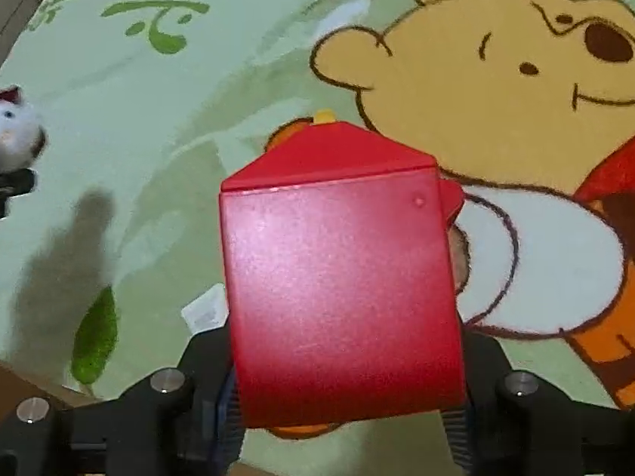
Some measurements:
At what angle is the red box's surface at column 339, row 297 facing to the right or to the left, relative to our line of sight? 2° to the left
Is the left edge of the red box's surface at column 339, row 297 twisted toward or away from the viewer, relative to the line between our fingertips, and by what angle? 2° away from the viewer
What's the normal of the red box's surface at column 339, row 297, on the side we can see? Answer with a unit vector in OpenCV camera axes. x=-0.08, y=0.03, z=-1.00
